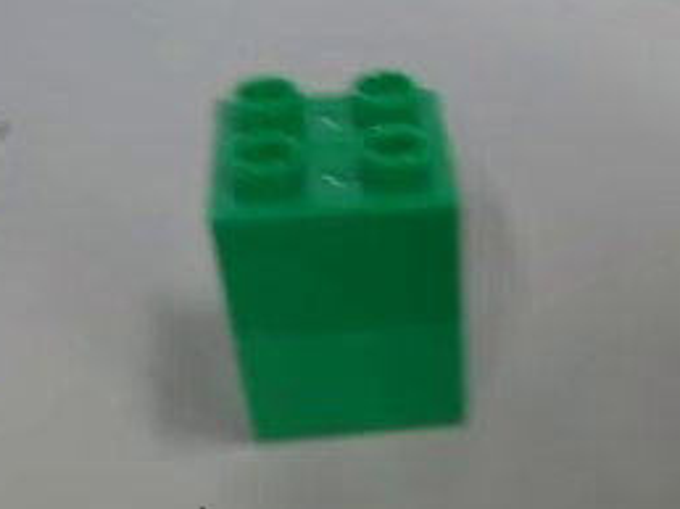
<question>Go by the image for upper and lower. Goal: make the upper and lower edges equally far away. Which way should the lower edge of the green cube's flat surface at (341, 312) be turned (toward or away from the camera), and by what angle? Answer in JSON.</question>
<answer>{"turn": "toward", "degrees": 34}</answer>
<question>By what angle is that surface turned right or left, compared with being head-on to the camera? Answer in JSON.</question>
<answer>{"direction": "right", "degrees": 5}</answer>
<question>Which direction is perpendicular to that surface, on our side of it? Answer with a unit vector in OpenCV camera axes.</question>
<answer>[0.07, 0.51, -0.86]</answer>
